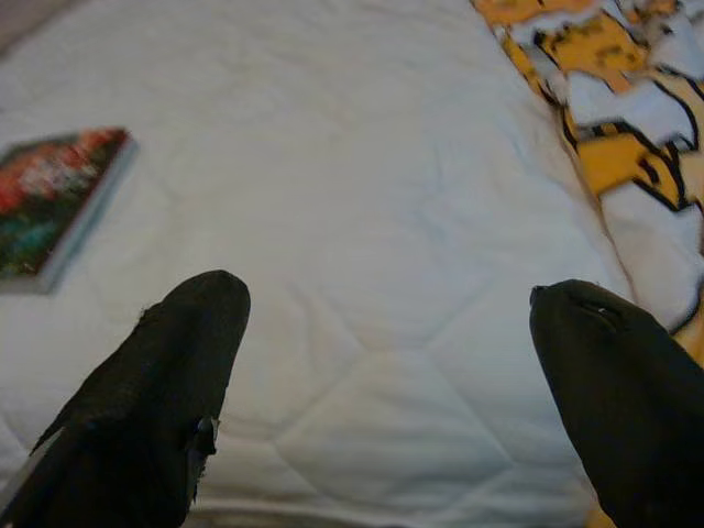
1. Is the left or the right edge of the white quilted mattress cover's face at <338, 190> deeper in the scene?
The left edge
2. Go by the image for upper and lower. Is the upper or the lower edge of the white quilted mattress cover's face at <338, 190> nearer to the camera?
The lower edge
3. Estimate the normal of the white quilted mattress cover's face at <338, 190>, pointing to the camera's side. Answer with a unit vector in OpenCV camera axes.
x=-0.10, y=-0.67, z=-0.74
